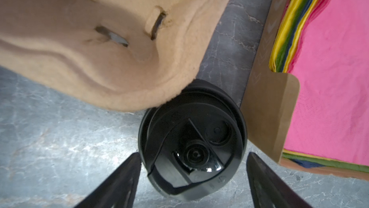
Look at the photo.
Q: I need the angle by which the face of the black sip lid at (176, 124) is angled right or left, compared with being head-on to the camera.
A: right by 2°
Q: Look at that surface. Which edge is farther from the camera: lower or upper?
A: lower
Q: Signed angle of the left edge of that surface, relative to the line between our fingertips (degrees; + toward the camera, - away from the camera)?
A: 8
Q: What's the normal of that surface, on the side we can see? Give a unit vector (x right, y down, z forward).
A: x=0.09, y=0.27, z=-0.96
